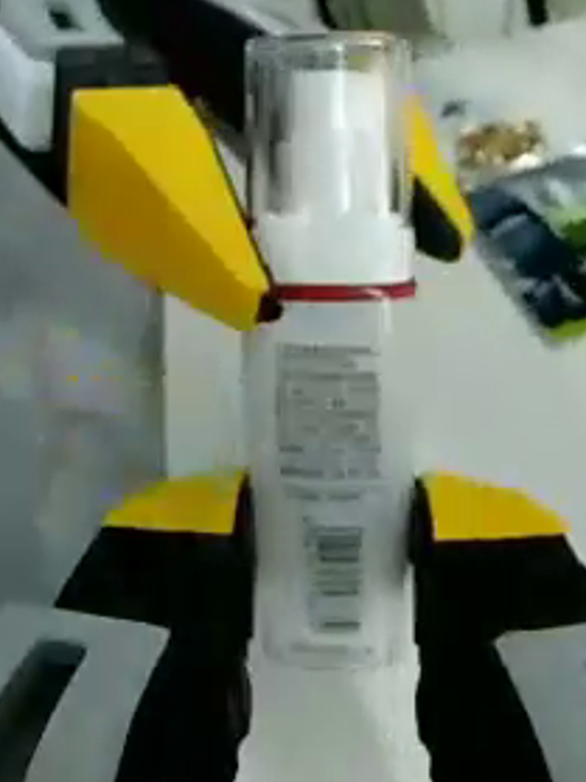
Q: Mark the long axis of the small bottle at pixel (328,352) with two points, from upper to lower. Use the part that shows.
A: (332,34) and (327,666)
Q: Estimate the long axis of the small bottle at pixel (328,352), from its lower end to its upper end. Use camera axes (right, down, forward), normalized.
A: (0.00, -0.95, -0.30)
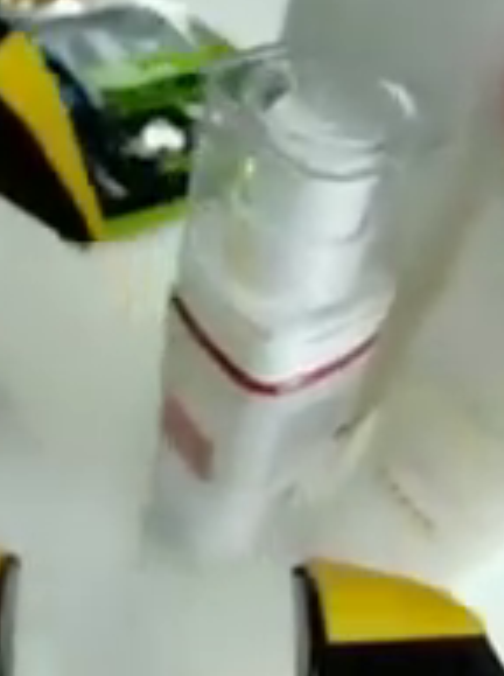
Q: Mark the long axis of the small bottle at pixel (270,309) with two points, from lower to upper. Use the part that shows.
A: (209,557) and (320,58)
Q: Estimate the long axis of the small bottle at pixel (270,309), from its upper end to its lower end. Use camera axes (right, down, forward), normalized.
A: (-0.15, 0.72, 0.68)
